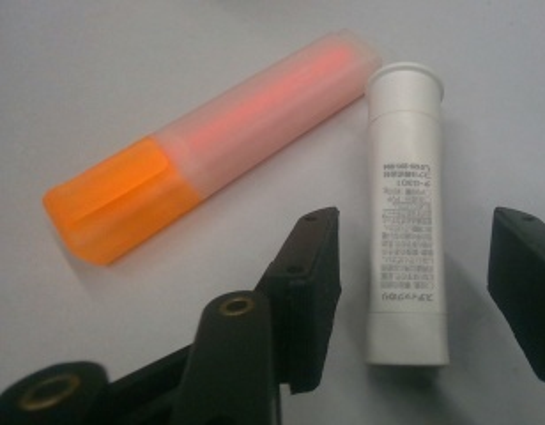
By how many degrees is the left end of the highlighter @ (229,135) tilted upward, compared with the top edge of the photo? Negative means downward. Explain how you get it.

Ends: left (62,242); right (373,44)
Result: -32

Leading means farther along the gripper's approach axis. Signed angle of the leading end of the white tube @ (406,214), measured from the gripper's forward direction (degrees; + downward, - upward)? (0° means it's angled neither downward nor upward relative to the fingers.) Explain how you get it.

Ends: upper (402,62); lower (409,365)
Axis, lower to upper (right, down, forward): [0.11, -0.92, 0.37]
Fingers: [0.24, -0.29, 0.92]
Result: -50

